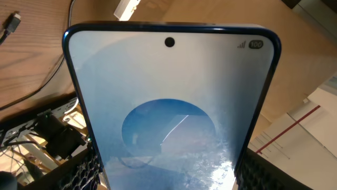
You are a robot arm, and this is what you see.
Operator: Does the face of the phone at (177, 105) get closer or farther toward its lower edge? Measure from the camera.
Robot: Farther
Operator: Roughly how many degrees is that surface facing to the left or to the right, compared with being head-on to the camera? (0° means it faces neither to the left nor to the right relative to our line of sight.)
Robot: 0 deg
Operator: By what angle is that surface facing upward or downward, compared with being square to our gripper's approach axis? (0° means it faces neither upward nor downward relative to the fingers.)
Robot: 4 deg downward
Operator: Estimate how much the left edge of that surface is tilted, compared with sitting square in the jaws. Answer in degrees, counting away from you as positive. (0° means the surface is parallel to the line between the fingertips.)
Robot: 2
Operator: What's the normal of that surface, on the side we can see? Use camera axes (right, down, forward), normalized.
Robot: (-0.04, 0.49, -0.87)
